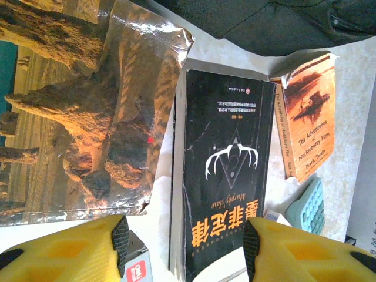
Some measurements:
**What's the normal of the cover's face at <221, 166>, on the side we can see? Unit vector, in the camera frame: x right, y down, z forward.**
(0.62, 0.14, -0.77)

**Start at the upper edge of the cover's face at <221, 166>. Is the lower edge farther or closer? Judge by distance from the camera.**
farther

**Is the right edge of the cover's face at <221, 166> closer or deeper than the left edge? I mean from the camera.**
deeper

